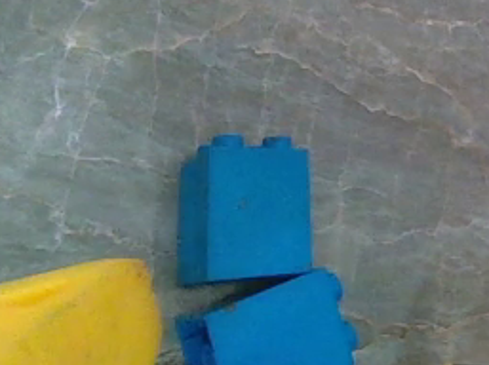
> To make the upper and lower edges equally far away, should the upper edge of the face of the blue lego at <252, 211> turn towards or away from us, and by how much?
turn it towards us by 8°
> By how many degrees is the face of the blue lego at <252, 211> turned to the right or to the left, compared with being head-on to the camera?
right by 19°
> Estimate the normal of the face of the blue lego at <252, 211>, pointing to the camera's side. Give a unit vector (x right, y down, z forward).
(0.31, -0.16, -0.94)
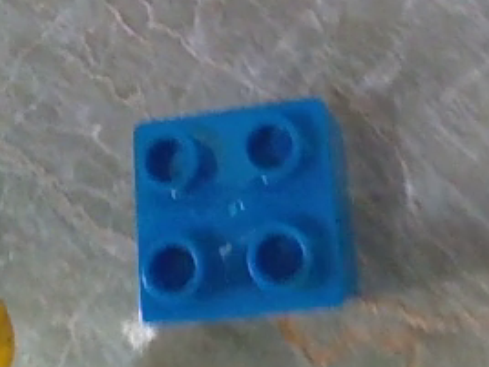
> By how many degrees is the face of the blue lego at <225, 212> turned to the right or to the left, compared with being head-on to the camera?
left by 18°
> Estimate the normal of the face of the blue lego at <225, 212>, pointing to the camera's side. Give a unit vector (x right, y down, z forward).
(-0.28, -0.13, -0.95)
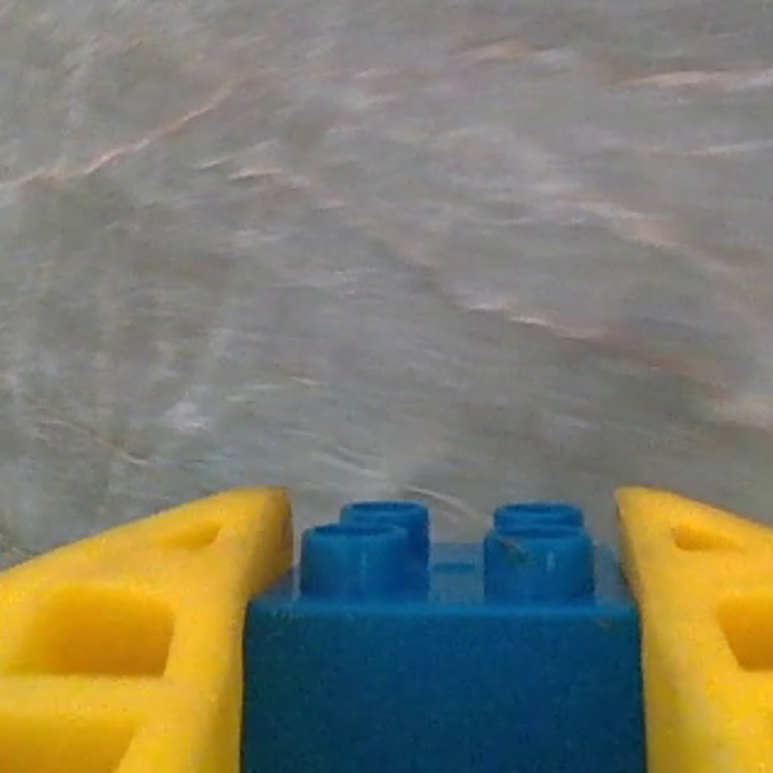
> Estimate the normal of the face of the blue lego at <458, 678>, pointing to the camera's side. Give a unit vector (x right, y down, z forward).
(-0.04, 0.00, -1.00)
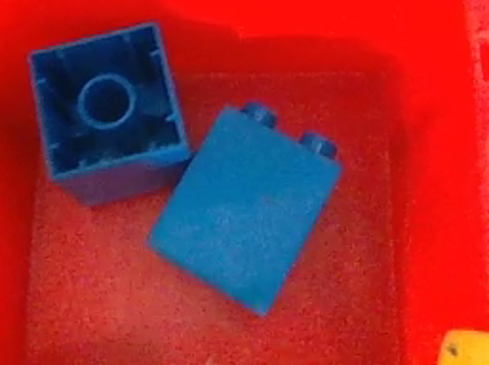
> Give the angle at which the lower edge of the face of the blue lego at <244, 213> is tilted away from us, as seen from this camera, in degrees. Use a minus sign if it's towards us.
-7
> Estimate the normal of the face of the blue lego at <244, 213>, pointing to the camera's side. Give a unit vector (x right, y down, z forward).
(0.03, -0.17, -0.99)
